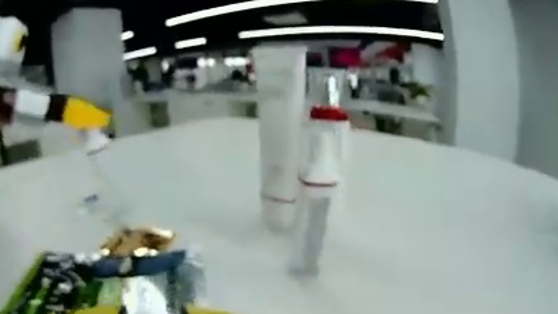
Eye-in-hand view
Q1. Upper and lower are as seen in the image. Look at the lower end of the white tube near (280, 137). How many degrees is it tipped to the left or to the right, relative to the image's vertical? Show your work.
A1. Ends: lower (274, 229); upper (276, 46)
Result: 1° left

